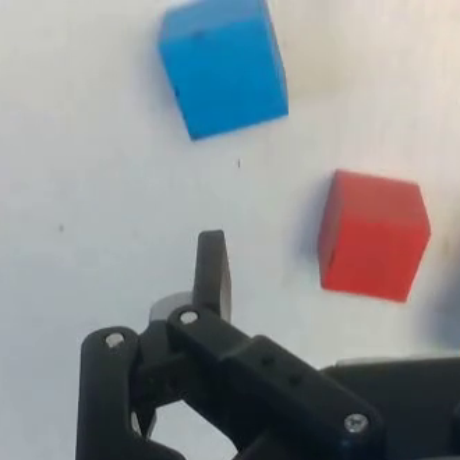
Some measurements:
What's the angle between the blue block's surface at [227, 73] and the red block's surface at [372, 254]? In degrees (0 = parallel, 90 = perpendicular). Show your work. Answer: Normal (right, down, forward): x=-0.05, y=0.53, z=-0.85
Other normal: x=-0.03, y=0.54, z=-0.84
Result: 1°
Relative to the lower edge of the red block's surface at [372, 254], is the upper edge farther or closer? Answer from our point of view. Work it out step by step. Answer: Normal (right, down, forward): x=-0.03, y=0.54, z=-0.84
Result: closer
